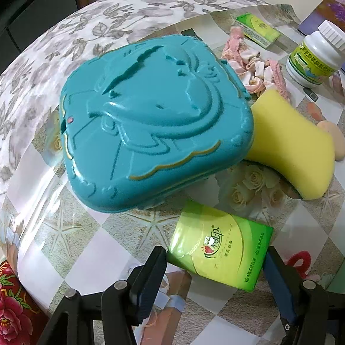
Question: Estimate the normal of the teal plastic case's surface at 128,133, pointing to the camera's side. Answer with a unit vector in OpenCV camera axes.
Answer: x=-0.01, y=-0.17, z=-0.99

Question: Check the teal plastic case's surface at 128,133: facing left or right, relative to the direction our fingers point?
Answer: right

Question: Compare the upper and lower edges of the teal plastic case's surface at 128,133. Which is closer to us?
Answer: lower

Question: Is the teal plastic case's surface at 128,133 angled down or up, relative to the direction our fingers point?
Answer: up

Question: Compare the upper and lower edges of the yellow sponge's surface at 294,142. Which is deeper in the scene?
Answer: upper

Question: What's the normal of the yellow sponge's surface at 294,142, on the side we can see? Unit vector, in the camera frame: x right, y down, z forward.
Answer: x=0.00, y=-0.21, z=-0.98

